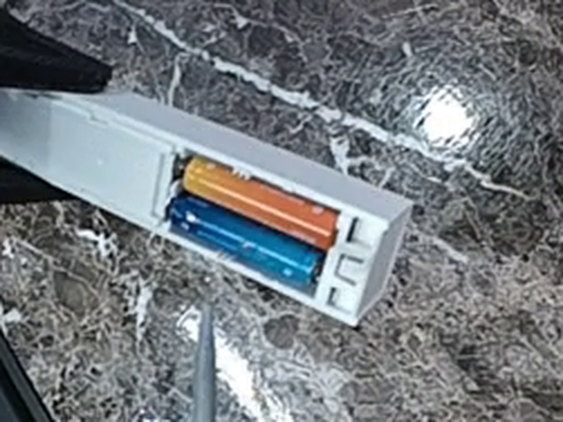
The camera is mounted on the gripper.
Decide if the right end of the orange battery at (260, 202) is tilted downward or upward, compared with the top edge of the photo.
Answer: Downward.
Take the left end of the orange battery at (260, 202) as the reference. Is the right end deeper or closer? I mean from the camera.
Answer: Closer.
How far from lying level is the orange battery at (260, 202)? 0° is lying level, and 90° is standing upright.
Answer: 11°.
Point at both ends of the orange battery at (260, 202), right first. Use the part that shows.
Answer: (336, 234) and (184, 170)
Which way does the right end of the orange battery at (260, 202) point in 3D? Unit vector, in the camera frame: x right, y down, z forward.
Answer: x=0.87, y=0.37, z=-0.33
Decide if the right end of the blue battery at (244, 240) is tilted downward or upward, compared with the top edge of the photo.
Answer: Downward.
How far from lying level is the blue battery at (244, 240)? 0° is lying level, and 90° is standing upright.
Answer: 11°.
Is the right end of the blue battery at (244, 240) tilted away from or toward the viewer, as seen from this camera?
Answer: Toward the viewer.
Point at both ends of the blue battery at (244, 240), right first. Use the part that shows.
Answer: (318, 274) and (169, 206)
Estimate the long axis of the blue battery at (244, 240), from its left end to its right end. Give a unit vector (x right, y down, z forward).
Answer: x=0.87, y=0.37, z=-0.33
